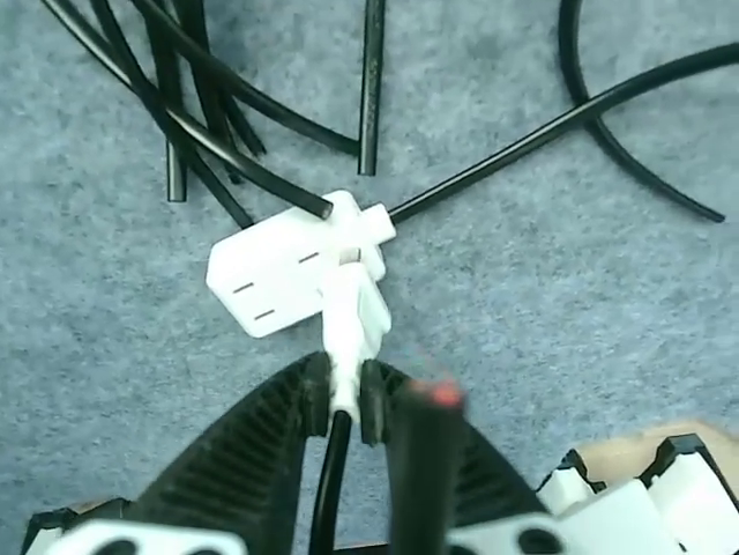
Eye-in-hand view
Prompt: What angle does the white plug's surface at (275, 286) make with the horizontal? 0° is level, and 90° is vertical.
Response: 13 deg.

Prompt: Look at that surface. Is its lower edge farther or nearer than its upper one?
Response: Farther.

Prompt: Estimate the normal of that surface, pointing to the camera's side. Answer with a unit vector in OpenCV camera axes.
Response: (0.17, 0.62, -0.77)

